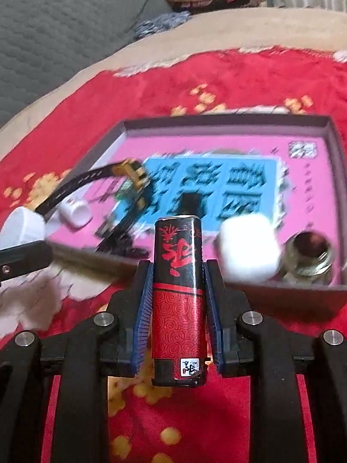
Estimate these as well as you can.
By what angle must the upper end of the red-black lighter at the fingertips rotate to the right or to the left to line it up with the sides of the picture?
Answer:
0°
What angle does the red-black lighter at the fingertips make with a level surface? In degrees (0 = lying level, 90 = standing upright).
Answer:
11°
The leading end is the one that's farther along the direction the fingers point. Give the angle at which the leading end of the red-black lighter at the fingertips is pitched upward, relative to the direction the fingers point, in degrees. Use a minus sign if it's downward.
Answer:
42
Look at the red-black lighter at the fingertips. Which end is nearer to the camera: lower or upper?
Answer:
lower
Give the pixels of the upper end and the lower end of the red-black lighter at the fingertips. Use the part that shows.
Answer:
(178, 215) and (179, 387)
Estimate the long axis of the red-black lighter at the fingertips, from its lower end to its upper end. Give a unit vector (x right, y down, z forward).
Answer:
(0.01, -0.89, 0.45)
